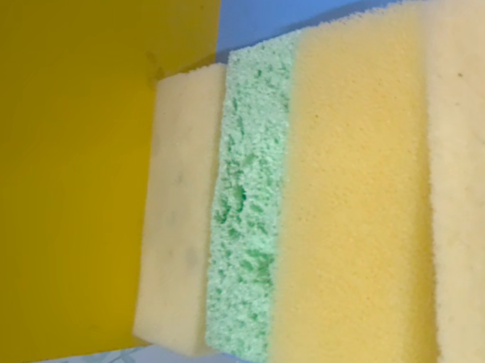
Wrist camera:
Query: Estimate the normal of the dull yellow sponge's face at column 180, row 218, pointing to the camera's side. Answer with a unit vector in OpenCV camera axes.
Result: (-0.93, -0.08, -0.37)
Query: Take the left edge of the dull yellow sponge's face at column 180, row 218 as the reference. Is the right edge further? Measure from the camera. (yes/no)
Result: no
